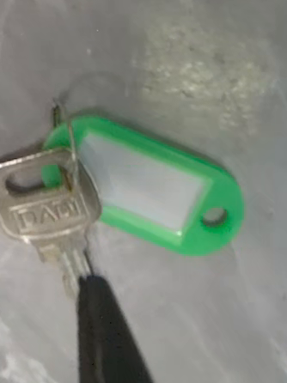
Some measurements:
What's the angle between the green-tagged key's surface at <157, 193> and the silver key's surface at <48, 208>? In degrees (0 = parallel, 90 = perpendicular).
1 deg
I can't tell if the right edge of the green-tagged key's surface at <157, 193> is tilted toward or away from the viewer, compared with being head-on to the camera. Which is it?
Away from the viewer
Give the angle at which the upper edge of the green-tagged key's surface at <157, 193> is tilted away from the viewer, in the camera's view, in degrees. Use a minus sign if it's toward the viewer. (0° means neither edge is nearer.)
-32
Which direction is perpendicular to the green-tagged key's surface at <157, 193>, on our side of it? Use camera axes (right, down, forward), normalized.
(0.14, 0.52, -0.84)
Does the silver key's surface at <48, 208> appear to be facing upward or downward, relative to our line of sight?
Downward
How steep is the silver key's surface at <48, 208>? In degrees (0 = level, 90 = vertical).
1 deg
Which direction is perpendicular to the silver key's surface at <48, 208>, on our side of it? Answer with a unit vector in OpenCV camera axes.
(0.15, 0.51, -0.85)
